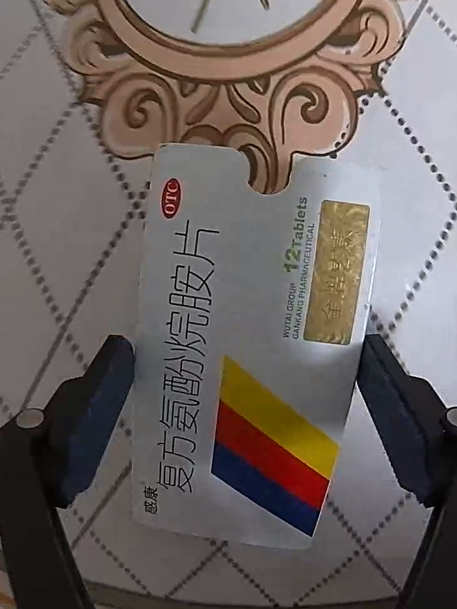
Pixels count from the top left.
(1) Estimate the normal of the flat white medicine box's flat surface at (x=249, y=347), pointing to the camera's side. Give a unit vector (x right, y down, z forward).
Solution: x=-0.14, y=0.17, z=-0.98
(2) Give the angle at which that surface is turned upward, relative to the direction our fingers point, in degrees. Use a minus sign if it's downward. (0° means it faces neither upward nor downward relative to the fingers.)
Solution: 16
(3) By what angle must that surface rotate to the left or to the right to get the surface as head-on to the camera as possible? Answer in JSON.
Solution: {"turn": "right", "degrees": 5}
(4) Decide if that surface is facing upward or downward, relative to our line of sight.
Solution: down
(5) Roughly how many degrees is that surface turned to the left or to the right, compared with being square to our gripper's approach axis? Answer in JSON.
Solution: {"direction": "left", "degrees": 7}
